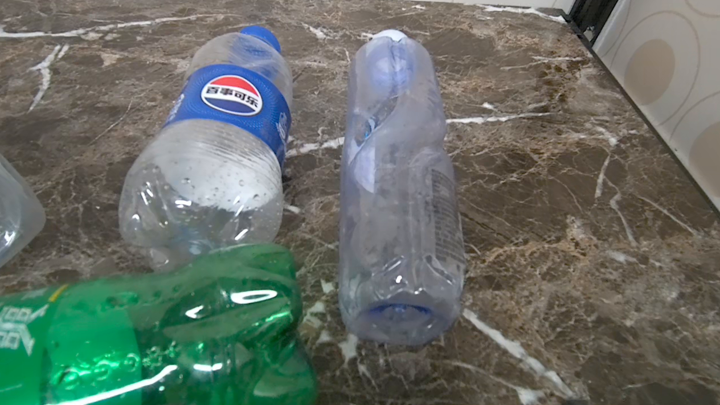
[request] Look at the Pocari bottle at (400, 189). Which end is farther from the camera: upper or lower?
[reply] Upper.
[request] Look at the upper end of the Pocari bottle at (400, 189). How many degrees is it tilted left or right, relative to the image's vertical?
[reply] Left by 2°.
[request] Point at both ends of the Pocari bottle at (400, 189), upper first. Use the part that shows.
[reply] (394, 30) and (406, 345)
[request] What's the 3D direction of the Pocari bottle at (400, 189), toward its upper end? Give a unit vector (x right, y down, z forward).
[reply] [0.03, -0.80, 0.59]
